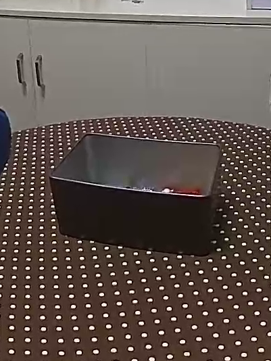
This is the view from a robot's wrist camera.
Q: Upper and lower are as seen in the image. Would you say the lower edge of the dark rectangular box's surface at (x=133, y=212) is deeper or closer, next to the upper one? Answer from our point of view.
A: deeper
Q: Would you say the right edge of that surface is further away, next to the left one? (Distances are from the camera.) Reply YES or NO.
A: NO
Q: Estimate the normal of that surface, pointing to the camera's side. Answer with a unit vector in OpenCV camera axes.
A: (-0.34, 0.49, -0.80)
